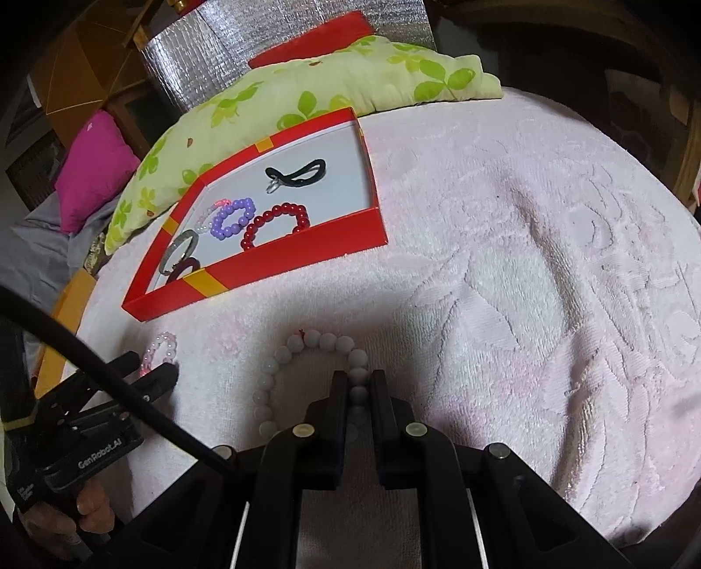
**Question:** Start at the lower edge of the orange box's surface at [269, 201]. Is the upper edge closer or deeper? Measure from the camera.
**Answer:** Deeper.

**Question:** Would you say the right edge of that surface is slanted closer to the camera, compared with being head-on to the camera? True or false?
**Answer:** True.

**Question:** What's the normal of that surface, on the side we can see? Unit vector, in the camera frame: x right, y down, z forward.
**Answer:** x=-0.29, y=-0.59, z=-0.75

